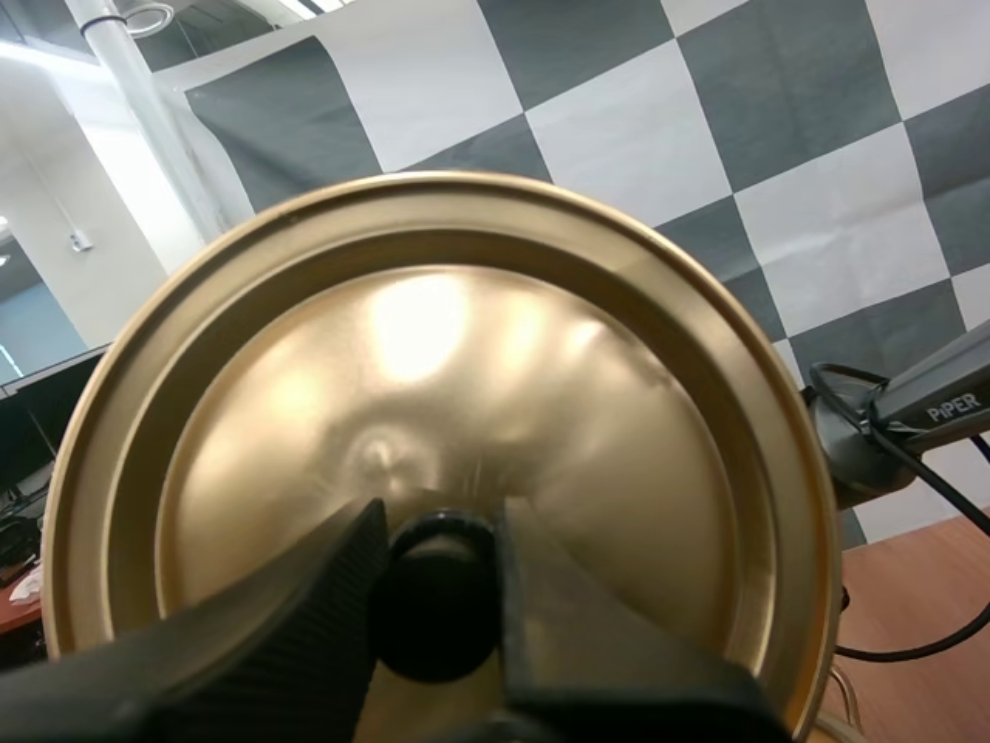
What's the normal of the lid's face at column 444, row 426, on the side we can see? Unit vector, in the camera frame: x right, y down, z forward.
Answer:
(0.00, -0.08, -1.00)
